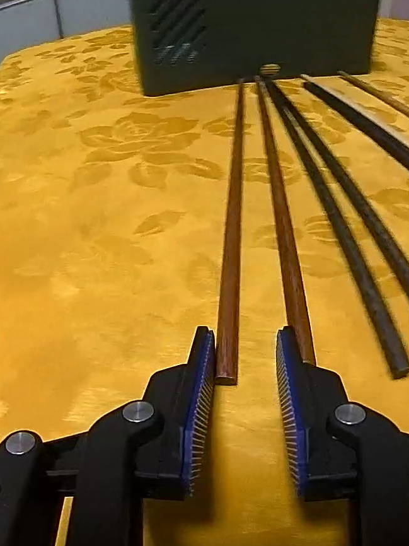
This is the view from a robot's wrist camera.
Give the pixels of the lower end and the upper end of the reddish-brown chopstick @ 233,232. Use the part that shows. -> 225,384 and 242,81
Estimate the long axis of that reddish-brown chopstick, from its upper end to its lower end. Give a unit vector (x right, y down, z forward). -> x=-0.09, y=0.76, z=-0.65
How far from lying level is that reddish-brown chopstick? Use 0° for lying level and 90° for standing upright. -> 0 degrees
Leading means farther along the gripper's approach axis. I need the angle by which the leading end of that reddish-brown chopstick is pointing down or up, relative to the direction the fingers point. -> up by 30 degrees
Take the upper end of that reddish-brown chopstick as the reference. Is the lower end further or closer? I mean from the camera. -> closer
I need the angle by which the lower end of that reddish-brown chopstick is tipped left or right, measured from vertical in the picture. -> left by 3 degrees
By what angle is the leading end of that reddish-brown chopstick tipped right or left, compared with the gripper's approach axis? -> right by 1 degree
